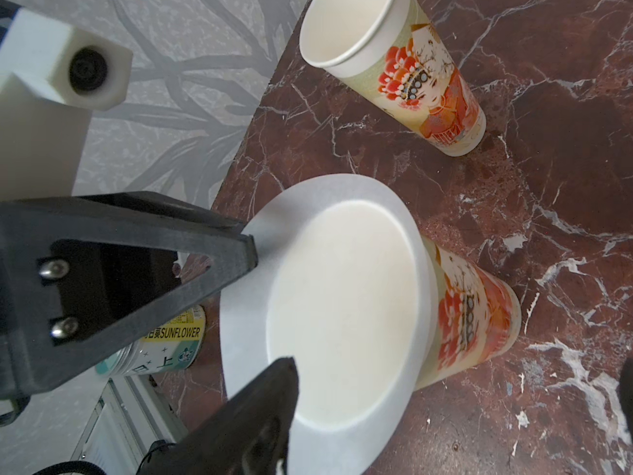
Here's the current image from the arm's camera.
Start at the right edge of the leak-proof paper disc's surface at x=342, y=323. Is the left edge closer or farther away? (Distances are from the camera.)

Farther away.

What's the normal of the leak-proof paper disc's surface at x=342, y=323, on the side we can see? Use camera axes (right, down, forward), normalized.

[-0.76, -0.25, -0.61]

